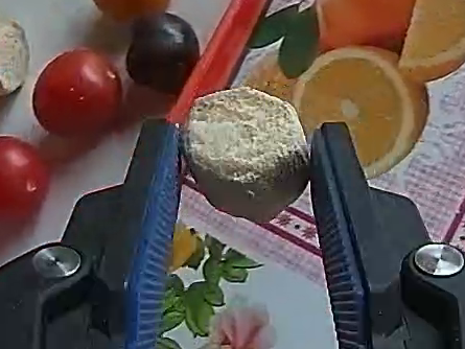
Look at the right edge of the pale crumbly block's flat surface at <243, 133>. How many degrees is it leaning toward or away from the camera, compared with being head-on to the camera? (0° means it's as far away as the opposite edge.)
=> 5 degrees toward the camera
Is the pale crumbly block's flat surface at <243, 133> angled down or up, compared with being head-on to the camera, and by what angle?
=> 33 degrees up
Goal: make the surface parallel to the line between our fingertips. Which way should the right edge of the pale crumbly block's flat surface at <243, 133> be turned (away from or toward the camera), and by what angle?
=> turn it 5 degrees away from the camera
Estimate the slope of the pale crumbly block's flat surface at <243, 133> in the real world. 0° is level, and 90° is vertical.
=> 15 degrees
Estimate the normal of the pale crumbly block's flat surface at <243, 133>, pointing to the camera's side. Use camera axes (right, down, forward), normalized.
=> x=-0.09, y=-0.48, z=-0.87
